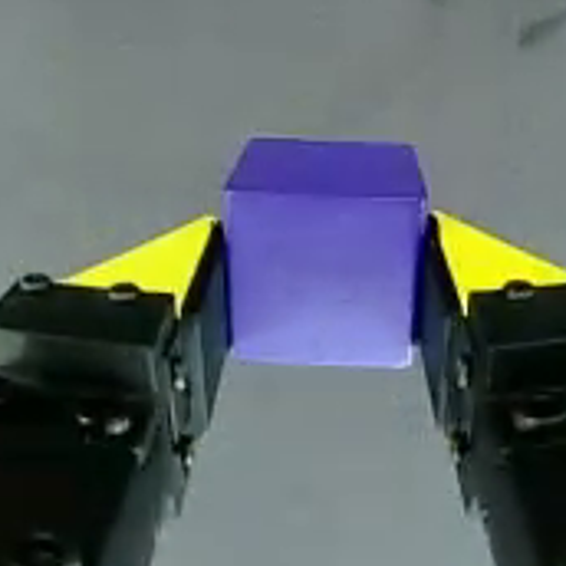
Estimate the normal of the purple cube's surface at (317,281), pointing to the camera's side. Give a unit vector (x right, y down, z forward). [-0.08, 0.50, -0.86]
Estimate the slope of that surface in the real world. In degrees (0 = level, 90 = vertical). 5 degrees
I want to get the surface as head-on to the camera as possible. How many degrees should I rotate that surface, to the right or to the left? Turn it to the right by 2 degrees
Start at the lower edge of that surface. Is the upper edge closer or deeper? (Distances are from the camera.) Closer
